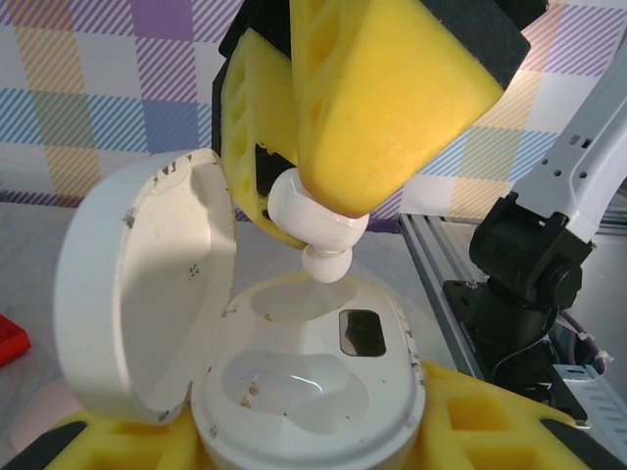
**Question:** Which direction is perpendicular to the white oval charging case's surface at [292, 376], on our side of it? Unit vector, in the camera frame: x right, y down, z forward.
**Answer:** [-0.02, -0.91, -0.41]

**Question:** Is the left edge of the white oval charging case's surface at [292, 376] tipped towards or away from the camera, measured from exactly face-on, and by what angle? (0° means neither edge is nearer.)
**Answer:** 4 degrees away from the camera.

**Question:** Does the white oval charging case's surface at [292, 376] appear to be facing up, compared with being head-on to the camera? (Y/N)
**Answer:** Y

